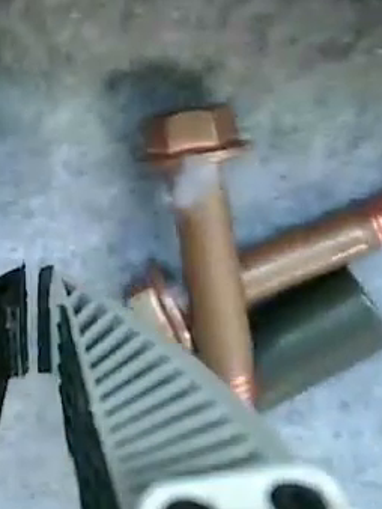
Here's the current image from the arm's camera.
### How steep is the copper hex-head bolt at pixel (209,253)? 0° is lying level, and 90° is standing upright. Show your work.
Ends: upper (187,110); lower (232,404)
Axis, lower to upper (right, down, forward): (-0.14, -0.92, -0.37)
Up: (0.15, 0.51, -0.85)
Result: 10 deg

